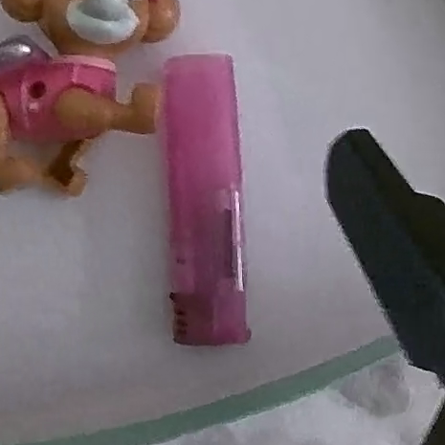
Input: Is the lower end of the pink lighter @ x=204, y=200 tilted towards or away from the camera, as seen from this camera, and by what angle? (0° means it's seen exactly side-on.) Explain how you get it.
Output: Ends: lower x=213, y=345; upper x=192, y=54
Axis, upper to lower (right, down, forward): x=0.08, y=1.00, z=-0.02
Result: Towards the camera by 4°
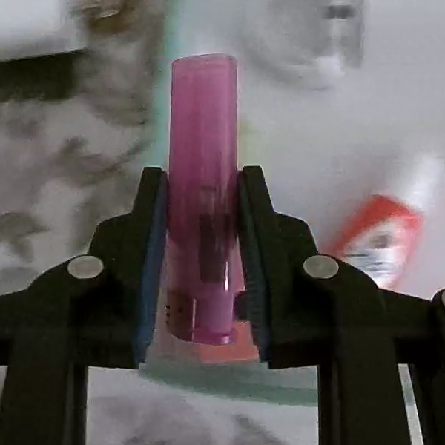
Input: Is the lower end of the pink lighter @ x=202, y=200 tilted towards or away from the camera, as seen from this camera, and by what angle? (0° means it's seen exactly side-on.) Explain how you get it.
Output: Ends: lower x=201, y=344; upper x=202, y=54
Axis, upper to lower (right, down, forward): x=0.00, y=1.00, z=0.09
Result: Away from the camera by 3°
